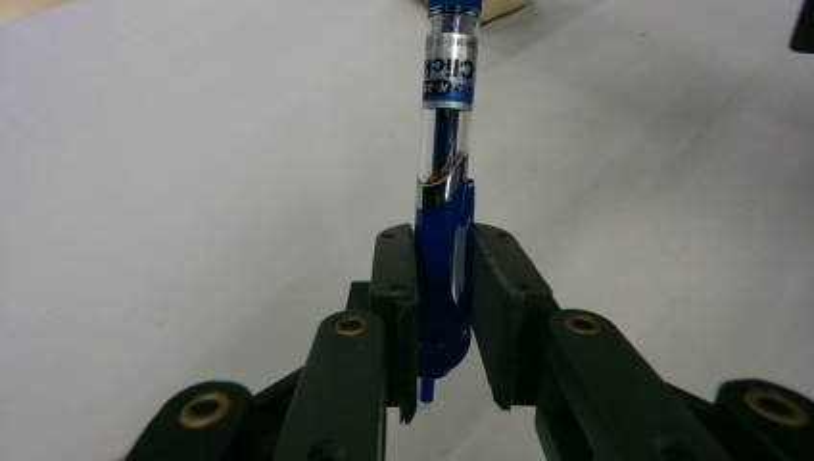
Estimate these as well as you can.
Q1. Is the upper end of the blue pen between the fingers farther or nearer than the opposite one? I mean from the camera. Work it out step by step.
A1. Ends: upper column 449, row 0; lower column 439, row 403
Axis, lower to upper (right, down, forward): [0.00, -0.96, -0.26]
Result: nearer

